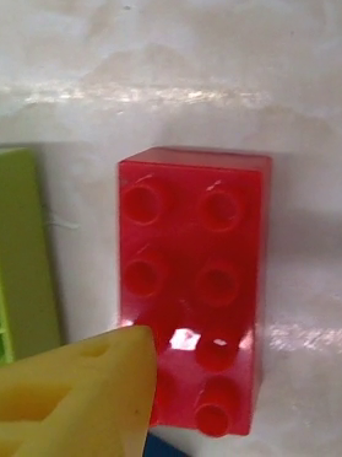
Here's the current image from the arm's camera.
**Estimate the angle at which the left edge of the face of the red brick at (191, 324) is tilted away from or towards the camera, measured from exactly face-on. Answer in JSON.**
{"direction": "away", "degrees": 16}

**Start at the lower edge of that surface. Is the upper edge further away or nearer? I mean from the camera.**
nearer

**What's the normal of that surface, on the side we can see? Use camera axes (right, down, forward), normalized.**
(-0.29, 0.27, -0.92)

